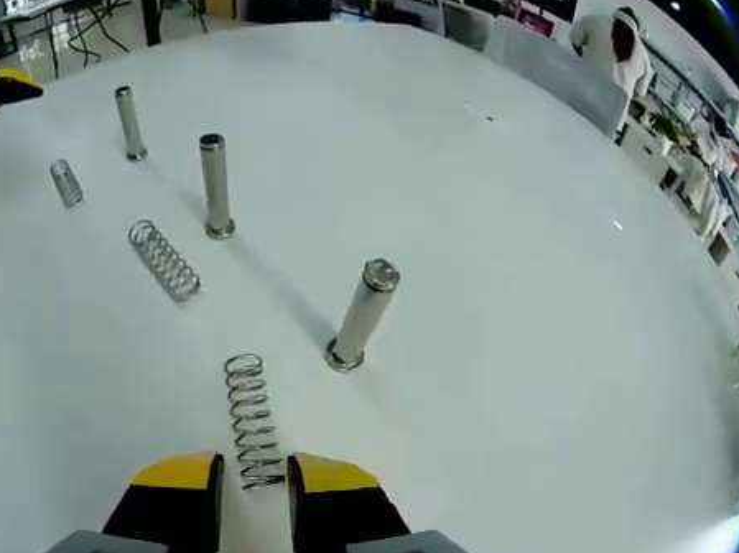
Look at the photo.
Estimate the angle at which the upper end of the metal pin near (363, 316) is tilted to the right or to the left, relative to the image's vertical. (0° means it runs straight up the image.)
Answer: 26° to the right
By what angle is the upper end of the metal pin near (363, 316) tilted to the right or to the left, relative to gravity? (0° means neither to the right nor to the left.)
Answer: 1° to the right
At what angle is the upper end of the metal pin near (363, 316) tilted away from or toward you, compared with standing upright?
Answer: 1° toward me
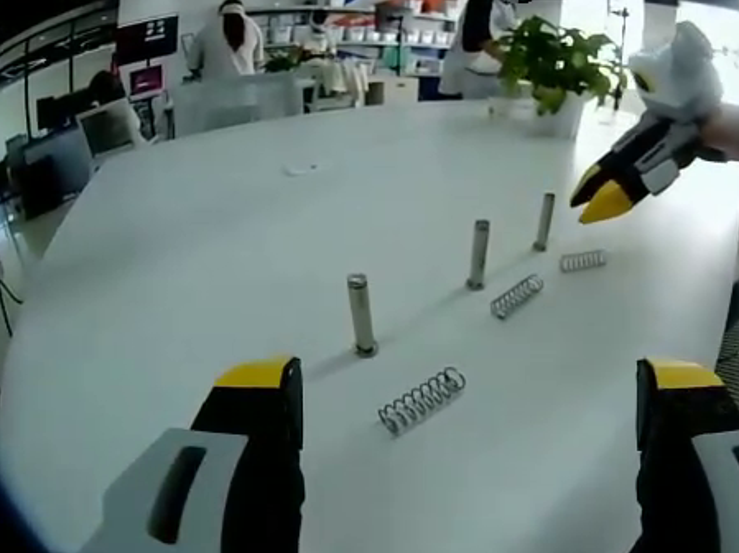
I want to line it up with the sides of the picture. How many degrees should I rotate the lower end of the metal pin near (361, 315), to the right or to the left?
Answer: turn it 8° to the left
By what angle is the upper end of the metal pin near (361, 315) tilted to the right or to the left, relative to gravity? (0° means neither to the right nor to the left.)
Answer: 1° to the left
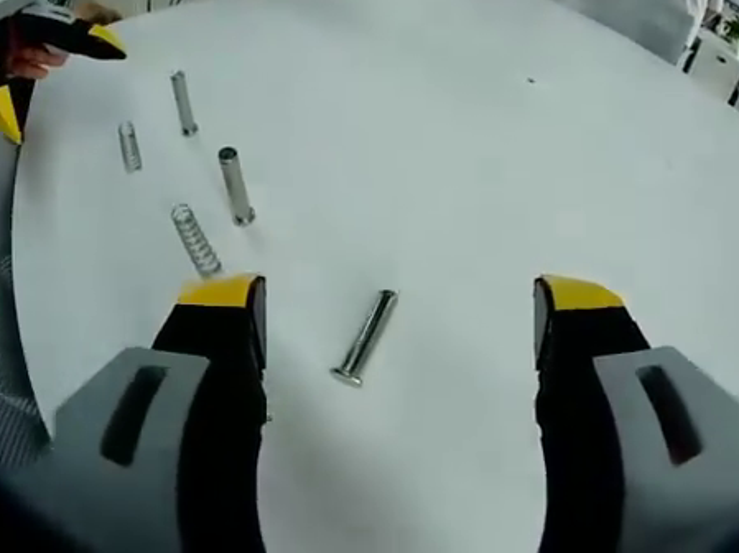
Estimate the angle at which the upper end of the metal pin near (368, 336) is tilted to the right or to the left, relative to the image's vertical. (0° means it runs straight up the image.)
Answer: 27° to the right
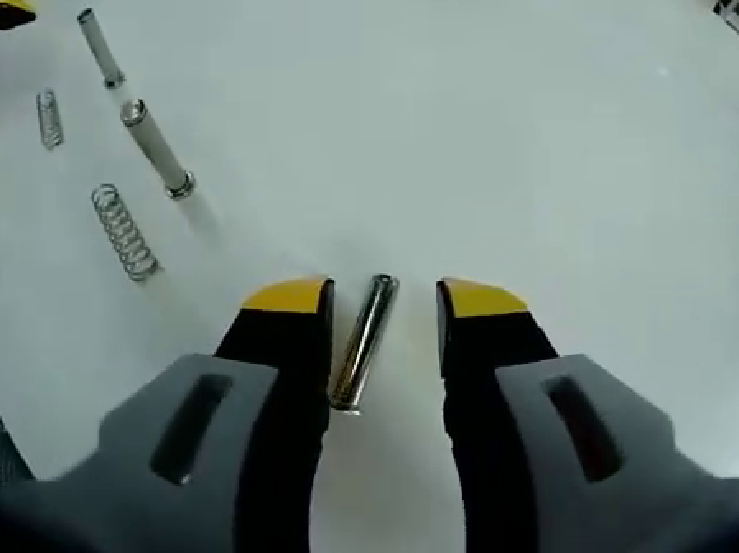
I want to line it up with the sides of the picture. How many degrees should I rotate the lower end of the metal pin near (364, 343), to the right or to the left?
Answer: turn it 20° to the right
